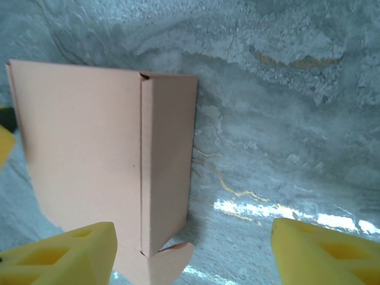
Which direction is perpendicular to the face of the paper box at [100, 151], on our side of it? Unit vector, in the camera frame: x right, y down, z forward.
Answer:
[-0.57, 0.24, -0.79]
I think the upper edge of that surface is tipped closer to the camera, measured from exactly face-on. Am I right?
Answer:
yes
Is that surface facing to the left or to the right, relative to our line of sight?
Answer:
left
